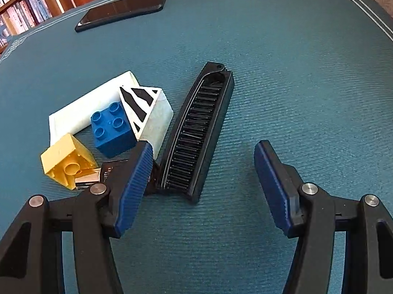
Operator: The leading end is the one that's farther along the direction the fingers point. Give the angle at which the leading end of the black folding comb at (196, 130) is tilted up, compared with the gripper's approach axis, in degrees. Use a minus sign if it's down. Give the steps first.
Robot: Ends: upper (221, 63); lower (172, 197)
Axis, lower to upper (right, down, forward): [0.31, -0.89, 0.34]
Fingers: [0.02, -0.50, 0.87]
Result: 39
